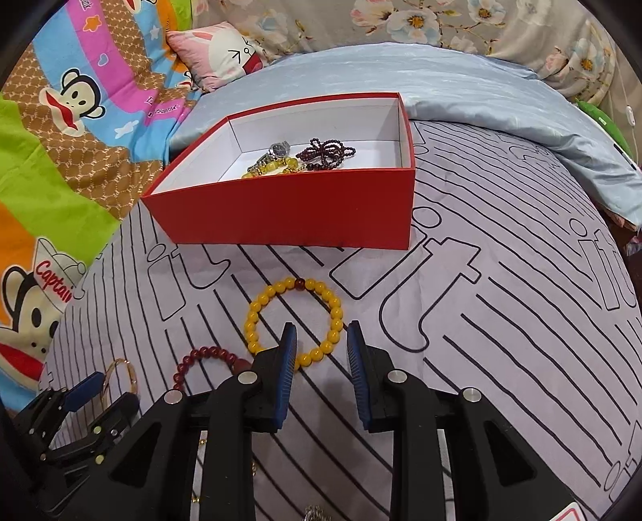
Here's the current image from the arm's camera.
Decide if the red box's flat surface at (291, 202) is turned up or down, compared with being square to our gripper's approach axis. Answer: down
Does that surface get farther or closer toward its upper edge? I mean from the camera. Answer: closer
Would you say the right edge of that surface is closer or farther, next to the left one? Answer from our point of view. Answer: closer
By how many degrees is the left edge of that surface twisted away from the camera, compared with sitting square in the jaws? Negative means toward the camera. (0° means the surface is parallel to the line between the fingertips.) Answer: 11
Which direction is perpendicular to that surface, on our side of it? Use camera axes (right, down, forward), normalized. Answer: (-0.19, 0.81, -0.55)
